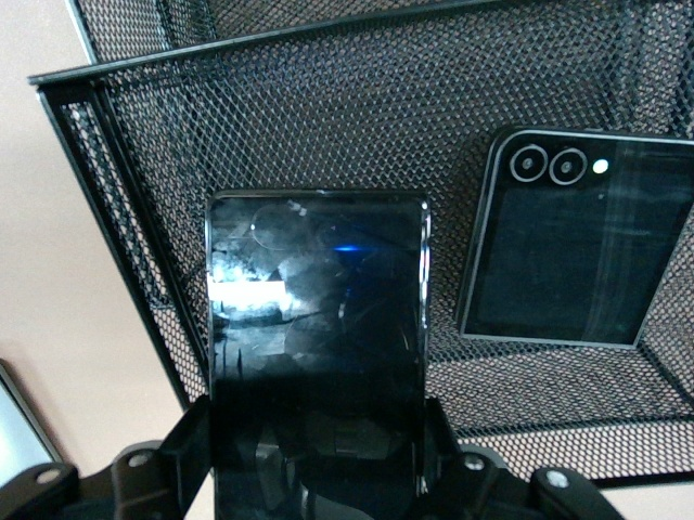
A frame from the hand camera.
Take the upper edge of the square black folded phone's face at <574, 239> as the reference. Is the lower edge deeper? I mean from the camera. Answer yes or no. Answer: Yes
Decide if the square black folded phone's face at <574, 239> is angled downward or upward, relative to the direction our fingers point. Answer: Down
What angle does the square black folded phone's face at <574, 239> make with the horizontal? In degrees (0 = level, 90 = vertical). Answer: 2 degrees
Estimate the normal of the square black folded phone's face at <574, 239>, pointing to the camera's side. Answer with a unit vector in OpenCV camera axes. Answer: [-0.07, 0.43, -0.90]
